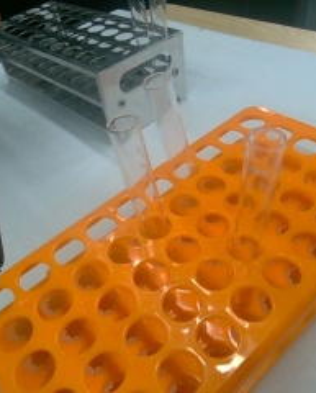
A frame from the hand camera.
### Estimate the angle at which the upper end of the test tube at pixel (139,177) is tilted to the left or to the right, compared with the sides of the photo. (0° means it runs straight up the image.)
left by 18°

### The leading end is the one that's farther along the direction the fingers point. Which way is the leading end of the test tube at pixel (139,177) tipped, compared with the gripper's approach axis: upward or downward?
down

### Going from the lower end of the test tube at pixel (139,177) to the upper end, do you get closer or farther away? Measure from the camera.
closer

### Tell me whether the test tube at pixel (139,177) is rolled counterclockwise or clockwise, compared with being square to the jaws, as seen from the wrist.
CCW

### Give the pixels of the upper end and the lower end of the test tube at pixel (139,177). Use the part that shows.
(118,116) and (159,238)

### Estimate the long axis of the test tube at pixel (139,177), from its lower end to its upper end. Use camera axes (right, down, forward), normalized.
(-0.18, -0.62, -0.76)

